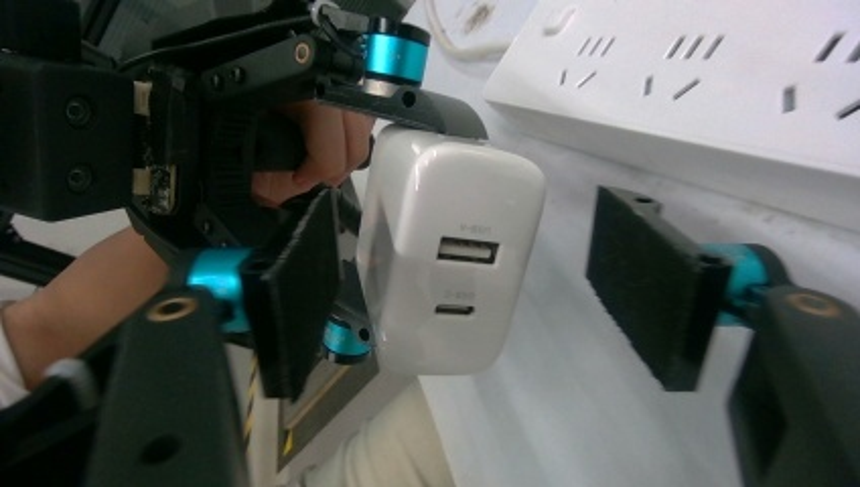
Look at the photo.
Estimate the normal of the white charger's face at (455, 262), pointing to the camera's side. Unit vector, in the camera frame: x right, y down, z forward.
(0.12, 0.33, -0.94)
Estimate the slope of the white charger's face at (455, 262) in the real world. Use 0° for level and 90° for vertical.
74 degrees.
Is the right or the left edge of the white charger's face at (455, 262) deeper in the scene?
Right.
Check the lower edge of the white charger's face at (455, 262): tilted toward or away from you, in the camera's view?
Away.
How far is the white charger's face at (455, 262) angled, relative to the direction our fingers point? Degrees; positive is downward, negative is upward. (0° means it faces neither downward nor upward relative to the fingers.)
1
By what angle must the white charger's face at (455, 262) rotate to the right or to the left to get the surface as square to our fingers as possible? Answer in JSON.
{"turn": "left", "degrees": 6}
